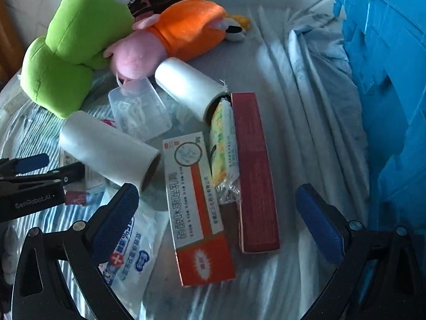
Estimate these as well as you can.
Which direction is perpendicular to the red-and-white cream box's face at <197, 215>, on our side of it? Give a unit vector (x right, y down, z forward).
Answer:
(-0.09, -0.45, -0.89)
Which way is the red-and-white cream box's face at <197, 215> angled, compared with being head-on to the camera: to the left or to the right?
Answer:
Left
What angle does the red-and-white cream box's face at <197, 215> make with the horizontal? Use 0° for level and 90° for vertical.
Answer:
1 deg
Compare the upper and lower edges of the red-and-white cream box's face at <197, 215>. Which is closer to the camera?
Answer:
Lower
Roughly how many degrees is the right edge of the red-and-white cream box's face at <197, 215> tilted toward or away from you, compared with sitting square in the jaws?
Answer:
4 deg toward
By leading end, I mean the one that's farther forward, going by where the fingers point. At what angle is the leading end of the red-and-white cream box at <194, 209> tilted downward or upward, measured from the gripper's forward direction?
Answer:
38 deg up
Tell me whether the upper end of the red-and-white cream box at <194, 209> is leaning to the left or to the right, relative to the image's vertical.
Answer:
Left
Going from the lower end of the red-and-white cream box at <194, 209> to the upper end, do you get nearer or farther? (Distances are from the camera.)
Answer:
Farther
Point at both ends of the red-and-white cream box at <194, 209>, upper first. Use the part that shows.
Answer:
<185, 134> and <207, 283>
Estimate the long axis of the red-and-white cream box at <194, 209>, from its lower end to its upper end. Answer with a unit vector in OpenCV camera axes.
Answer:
(-0.17, -0.87, 0.46)
